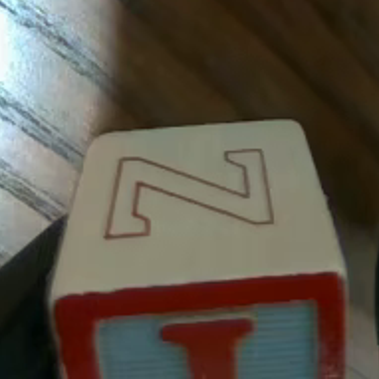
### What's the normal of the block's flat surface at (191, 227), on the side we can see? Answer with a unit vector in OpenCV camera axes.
x=-0.09, y=-0.80, z=-0.59

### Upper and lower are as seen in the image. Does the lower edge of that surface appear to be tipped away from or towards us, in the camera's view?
towards

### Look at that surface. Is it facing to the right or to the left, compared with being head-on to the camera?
left

